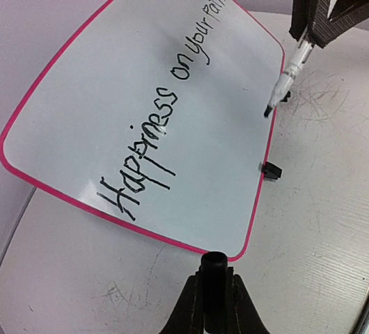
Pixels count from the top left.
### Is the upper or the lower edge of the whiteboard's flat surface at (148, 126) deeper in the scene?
The upper edge.

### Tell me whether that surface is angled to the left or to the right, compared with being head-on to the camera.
To the right.

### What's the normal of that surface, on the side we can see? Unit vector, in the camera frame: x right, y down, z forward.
[0.50, -0.13, -0.86]

